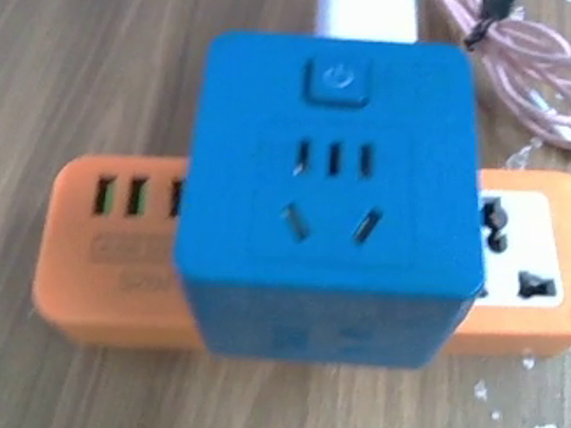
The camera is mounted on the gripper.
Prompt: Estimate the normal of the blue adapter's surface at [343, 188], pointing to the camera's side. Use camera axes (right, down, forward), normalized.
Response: (-0.01, -0.39, -0.92)

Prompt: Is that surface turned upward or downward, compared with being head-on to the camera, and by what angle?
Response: upward by 25 degrees

